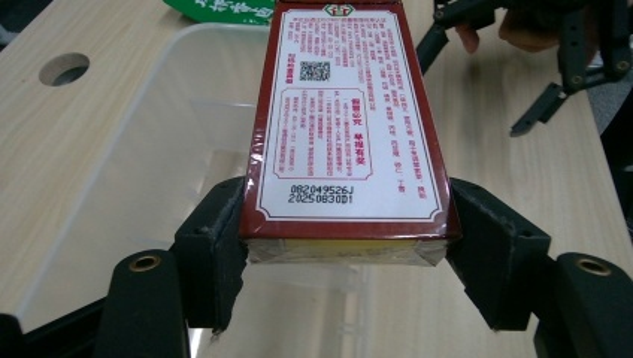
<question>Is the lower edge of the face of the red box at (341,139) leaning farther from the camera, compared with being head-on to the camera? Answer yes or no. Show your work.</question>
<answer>Normal (right, down, forward): (0.00, -0.52, -0.85)
Result: No</answer>
